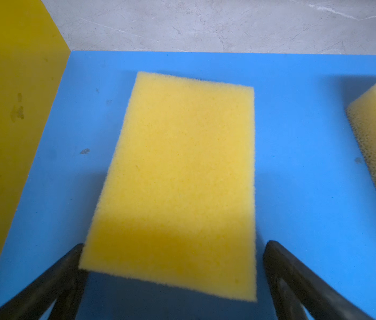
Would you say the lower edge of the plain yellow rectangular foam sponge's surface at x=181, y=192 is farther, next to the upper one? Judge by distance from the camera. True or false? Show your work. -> Normal (right, down, forward): x=0.06, y=-0.35, z=-0.93
Result: False.
